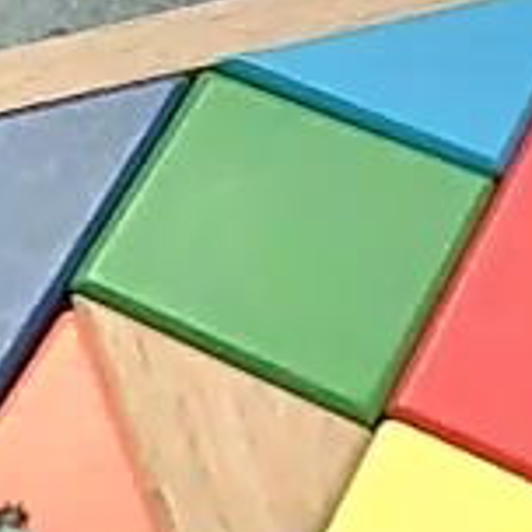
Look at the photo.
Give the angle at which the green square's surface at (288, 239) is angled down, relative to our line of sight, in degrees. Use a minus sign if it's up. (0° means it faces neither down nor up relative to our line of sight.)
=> -34
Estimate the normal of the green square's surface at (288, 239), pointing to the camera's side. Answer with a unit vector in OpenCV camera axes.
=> (0.15, -0.54, -0.83)
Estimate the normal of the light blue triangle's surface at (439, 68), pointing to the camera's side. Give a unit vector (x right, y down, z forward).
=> (0.16, -0.55, -0.82)
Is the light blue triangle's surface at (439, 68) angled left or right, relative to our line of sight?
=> Right
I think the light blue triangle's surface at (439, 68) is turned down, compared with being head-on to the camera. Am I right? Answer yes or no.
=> No
